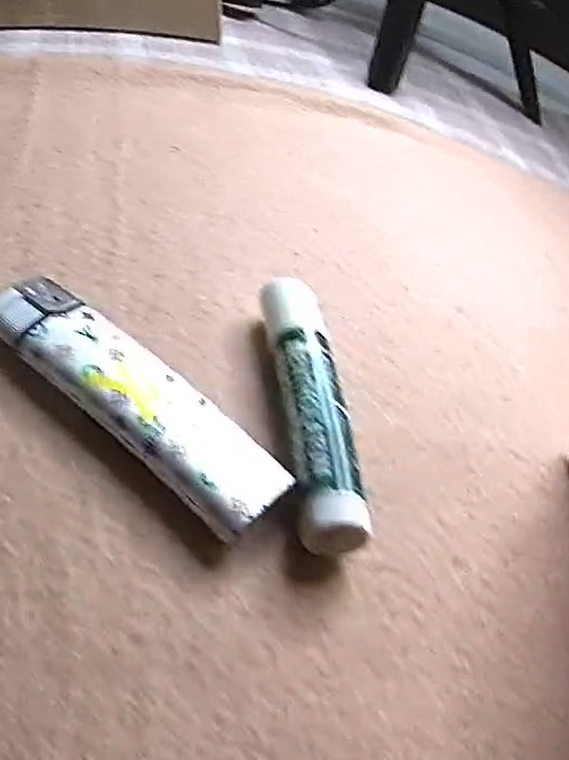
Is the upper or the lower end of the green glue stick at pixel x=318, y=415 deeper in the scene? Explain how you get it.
Ends: upper x=281, y=277; lower x=342, y=555
Axis, lower to upper (right, down, forward): x=-0.14, y=-0.76, z=0.63
Result: the upper end
